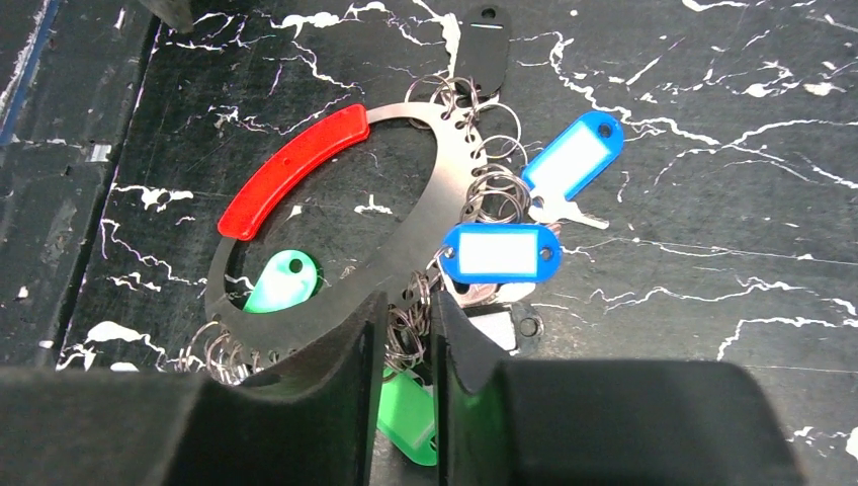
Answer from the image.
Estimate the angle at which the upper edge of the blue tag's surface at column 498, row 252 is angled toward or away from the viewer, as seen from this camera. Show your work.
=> Normal (right, down, forward): x=0.23, y=-0.06, z=-0.97
Result: Away from the viewer by 2°.
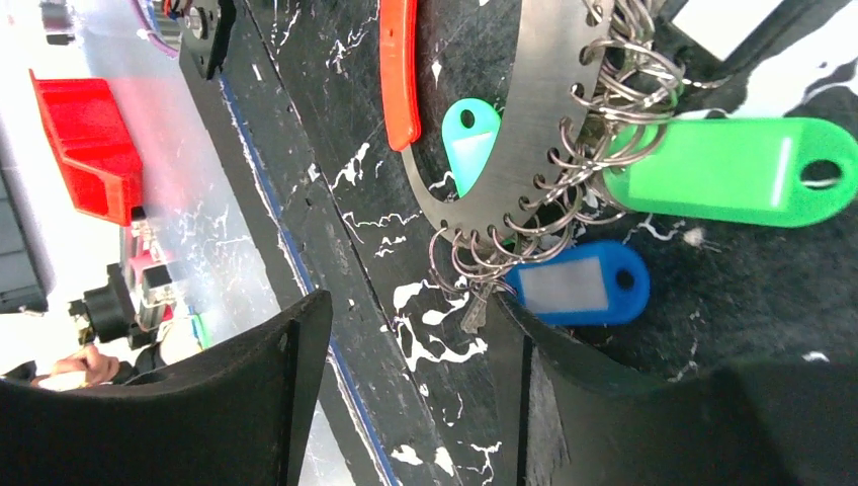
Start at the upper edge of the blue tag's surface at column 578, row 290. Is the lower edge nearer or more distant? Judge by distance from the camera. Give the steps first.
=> Normal (right, down, forward): x=-0.75, y=0.22, z=-0.63
Result: More distant.
